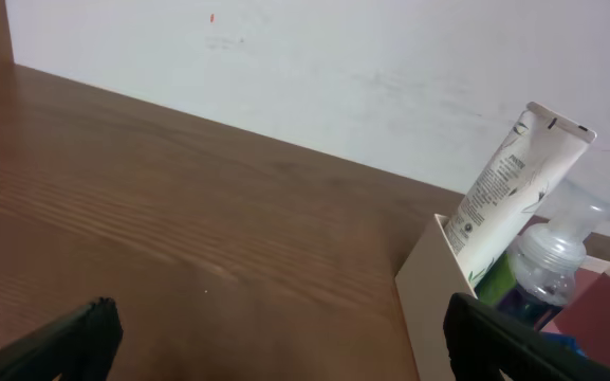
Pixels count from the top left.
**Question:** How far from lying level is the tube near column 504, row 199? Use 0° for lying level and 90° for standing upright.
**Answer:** 79°

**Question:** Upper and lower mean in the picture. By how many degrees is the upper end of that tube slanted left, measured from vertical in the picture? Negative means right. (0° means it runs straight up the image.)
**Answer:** -33

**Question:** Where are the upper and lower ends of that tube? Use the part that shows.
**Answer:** column 562, row 111 and column 454, row 275

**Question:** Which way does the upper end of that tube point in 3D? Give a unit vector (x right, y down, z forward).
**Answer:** [0.36, -0.87, -0.33]

